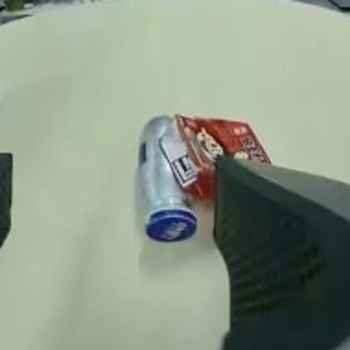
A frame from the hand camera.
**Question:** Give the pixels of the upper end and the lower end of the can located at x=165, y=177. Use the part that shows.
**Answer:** x=159, y=117 and x=171, y=241

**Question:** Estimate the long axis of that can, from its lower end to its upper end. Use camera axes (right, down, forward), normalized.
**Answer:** (-0.10, -0.89, 0.45)

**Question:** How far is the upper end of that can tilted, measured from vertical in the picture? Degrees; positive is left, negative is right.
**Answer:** 5

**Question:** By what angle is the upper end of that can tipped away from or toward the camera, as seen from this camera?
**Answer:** 27 deg away

